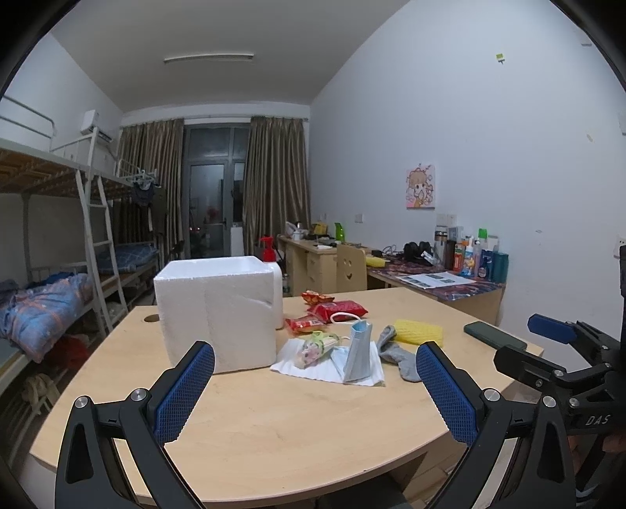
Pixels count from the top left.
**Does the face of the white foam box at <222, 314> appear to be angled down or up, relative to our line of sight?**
down

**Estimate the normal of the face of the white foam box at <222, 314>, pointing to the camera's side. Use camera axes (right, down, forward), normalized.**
[0.42, 0.13, -0.90]

